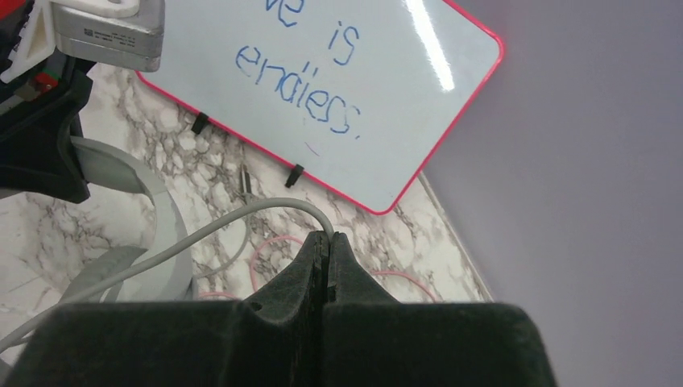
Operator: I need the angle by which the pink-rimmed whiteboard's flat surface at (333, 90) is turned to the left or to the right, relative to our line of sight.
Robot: 2 degrees left
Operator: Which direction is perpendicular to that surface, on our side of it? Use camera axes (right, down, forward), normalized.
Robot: (-0.01, 0.38, -0.93)
